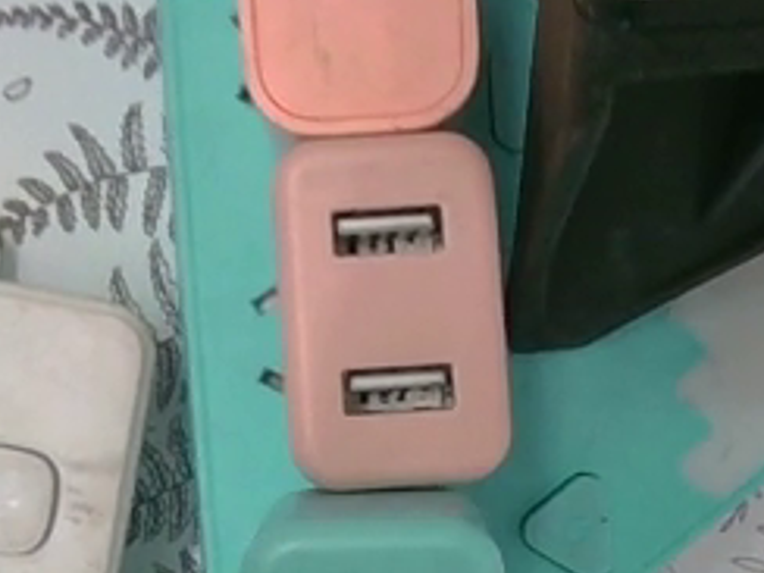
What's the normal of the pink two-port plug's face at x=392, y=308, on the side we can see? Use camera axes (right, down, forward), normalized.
x=0.08, y=-0.08, z=-0.99
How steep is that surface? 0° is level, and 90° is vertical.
10°
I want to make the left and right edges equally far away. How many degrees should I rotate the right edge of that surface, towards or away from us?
Turn it 5° towards us
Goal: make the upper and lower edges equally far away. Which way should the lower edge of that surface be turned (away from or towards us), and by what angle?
Turn it 4° away from us
